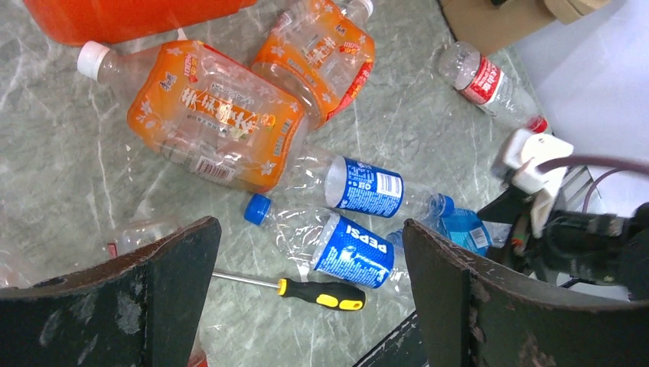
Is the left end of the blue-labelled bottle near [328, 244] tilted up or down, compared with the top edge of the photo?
up

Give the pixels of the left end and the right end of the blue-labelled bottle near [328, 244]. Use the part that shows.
[246, 206] and [413, 283]

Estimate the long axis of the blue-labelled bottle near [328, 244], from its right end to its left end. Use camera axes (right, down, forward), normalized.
[-0.90, -0.43, -0.06]

